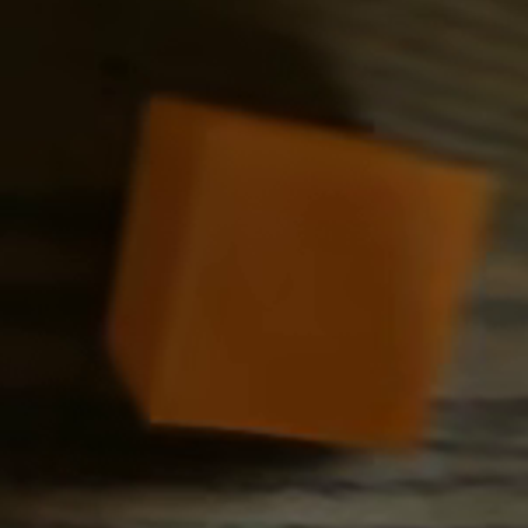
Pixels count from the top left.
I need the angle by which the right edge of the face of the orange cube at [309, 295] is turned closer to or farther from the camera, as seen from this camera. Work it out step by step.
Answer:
Normal (right, down, forward): [0.28, 0.21, -0.94]
Result: 19 degrees farther from the camera
